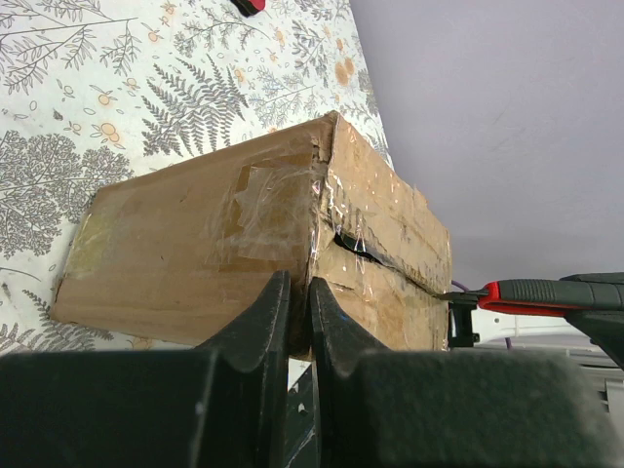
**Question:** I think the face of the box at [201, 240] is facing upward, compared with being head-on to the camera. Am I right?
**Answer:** yep

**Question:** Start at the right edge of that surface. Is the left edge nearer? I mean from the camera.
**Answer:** nope

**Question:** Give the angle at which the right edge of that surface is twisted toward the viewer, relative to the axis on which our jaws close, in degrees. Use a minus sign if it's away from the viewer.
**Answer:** 36

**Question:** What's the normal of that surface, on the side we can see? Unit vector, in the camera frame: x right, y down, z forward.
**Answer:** [-0.58, -0.36, -0.73]

